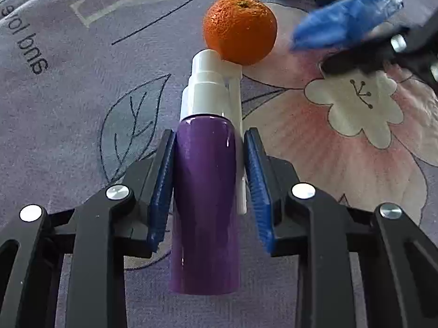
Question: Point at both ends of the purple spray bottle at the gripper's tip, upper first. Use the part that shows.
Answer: x=214, y=50 and x=204, y=295

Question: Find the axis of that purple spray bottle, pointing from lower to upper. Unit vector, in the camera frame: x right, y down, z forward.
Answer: (0.03, -0.94, 0.33)

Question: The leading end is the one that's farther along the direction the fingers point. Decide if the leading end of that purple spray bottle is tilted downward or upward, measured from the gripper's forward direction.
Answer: Upward.

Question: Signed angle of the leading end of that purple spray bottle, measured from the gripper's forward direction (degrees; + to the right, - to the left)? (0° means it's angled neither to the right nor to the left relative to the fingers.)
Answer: 3

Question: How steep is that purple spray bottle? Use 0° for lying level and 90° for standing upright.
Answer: 1°.

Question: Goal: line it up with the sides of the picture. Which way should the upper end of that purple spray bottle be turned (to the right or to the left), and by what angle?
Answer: Turn it 3° to the left.

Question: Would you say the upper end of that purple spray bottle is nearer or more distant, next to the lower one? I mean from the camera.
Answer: More distant.

